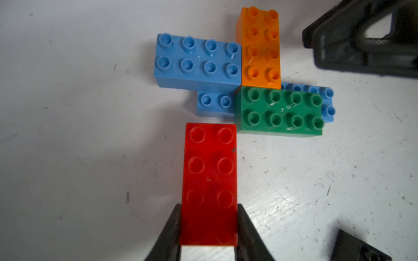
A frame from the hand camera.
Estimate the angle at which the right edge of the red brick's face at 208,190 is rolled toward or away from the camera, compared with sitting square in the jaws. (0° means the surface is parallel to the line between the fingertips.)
3 degrees away from the camera

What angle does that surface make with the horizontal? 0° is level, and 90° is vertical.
5 degrees

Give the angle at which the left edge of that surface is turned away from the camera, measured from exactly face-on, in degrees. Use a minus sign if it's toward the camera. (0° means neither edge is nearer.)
-3

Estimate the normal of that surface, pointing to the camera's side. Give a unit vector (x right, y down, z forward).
x=0.05, y=-0.17, z=-0.98

